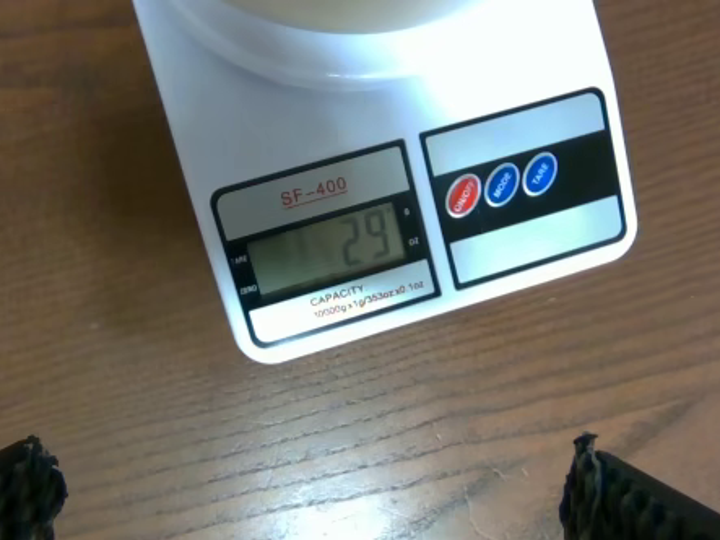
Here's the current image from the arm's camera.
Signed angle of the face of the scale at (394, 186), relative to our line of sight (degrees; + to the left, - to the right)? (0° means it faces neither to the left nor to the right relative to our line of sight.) -15
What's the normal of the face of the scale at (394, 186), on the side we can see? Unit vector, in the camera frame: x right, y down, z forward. (0.20, 0.07, -0.98)
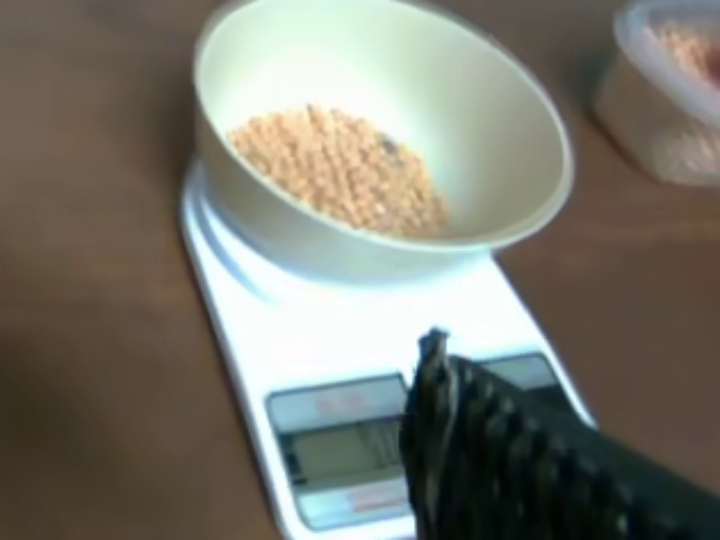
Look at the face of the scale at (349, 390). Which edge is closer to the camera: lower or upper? the lower edge
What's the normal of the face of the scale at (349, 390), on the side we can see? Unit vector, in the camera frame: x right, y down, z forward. (0.40, -0.46, -0.79)
